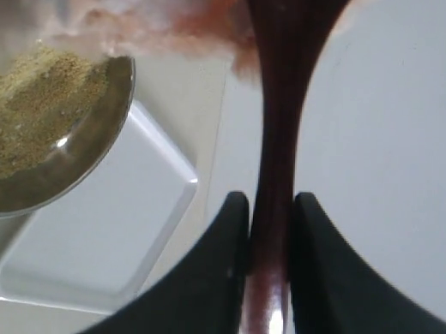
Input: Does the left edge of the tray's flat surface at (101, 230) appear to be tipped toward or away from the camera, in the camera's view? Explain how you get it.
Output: Normal (right, down, forward): x=0.85, y=0.37, z=-0.38
Result: toward
